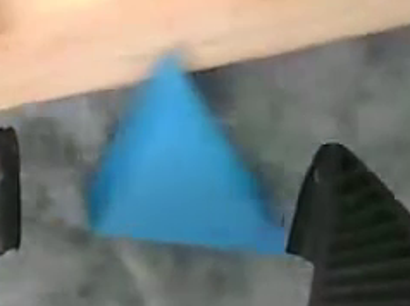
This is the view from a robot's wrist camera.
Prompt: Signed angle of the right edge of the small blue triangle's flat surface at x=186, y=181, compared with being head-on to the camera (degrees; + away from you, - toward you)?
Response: 16

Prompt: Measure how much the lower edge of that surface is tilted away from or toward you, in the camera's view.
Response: 37 degrees away

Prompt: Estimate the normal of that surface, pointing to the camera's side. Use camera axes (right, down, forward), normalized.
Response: [0.24, 0.56, -0.79]

